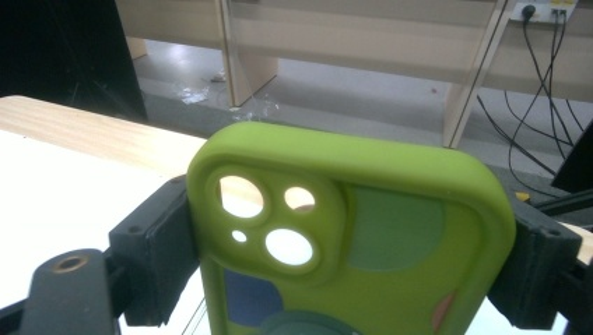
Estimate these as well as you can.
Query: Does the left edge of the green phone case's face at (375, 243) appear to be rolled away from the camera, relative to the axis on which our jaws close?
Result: yep
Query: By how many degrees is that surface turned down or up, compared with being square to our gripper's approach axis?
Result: 7 degrees down
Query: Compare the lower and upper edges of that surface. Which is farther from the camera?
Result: the lower edge
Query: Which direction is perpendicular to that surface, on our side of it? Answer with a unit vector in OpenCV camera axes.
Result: [-0.21, 0.40, -0.89]
